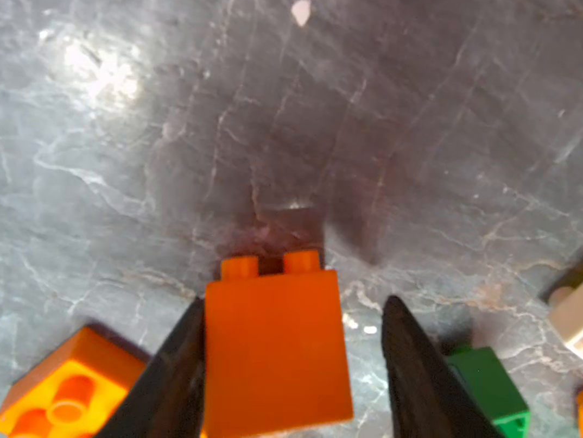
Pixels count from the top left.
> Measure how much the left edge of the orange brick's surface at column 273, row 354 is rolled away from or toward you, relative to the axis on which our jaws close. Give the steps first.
Normal (right, down, forward): x=0.07, y=-0.12, z=-0.99
Line between the fingertips: x=1.00, y=0.00, z=-0.01
Result: toward by 5°
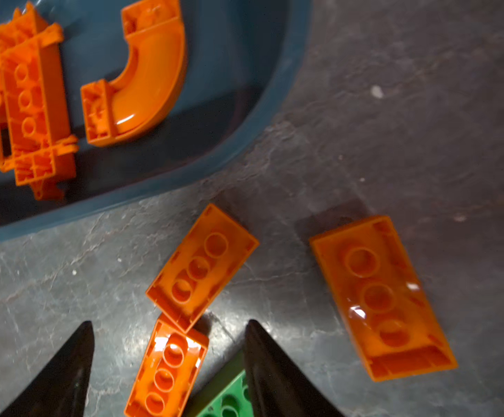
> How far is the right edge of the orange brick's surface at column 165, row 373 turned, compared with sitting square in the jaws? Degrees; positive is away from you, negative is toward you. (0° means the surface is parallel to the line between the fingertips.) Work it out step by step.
Normal (right, down, forward): x=-0.02, y=0.00, z=-1.00
Line between the fingertips: x=0.94, y=0.01, z=0.34
Result: -21
